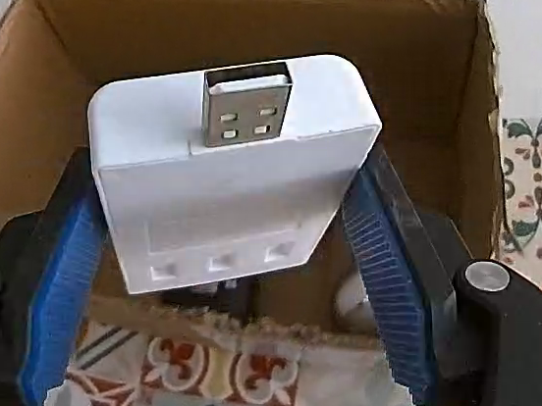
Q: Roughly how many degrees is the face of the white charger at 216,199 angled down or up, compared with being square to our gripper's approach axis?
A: 30 degrees down
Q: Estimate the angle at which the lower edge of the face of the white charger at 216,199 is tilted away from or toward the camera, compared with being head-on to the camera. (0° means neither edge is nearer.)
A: 63 degrees away
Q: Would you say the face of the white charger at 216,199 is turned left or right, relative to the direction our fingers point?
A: right
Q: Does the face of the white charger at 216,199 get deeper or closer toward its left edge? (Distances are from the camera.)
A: closer
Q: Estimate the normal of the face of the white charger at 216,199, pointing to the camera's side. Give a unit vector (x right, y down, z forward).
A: (0.22, 0.88, -0.43)
